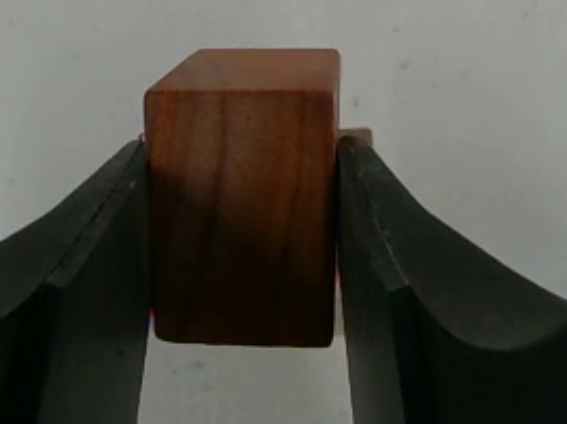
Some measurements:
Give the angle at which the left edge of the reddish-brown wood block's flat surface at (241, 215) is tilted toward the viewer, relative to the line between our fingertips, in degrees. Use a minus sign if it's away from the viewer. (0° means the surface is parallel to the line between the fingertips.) -4
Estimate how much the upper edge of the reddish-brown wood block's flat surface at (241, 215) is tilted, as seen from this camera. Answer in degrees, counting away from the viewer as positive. -20
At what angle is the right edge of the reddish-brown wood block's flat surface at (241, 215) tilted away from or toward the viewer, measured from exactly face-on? toward the viewer by 7 degrees
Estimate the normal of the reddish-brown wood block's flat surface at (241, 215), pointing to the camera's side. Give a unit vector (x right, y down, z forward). (-0.07, 0.33, -0.94)
